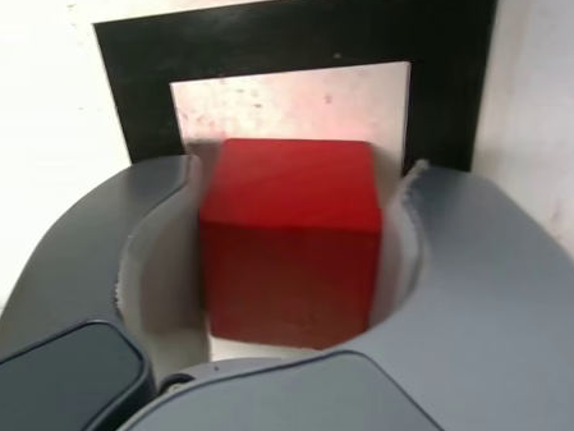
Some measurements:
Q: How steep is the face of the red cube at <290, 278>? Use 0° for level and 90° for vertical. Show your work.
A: Normal (right, down, forward): (-0.08, 0.54, -0.84)
Up: (-0.05, 0.59, -0.80)
Result: 4 deg
